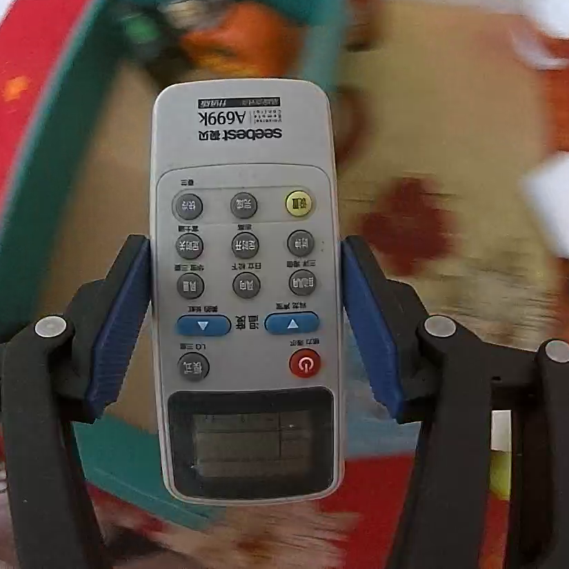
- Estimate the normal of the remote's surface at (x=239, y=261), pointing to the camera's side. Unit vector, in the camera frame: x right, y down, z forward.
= (0.07, 0.03, -1.00)
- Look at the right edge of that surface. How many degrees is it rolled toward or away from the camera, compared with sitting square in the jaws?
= Toward by 1°
